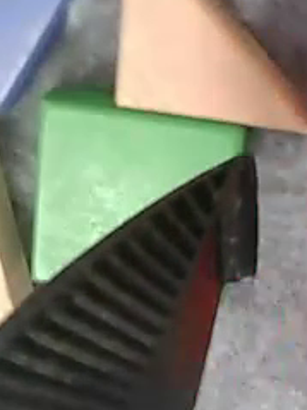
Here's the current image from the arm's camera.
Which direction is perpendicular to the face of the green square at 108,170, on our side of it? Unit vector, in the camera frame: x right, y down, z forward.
x=-0.21, y=0.45, z=-0.87
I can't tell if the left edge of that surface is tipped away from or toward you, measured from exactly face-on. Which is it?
Away
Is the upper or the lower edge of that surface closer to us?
Upper
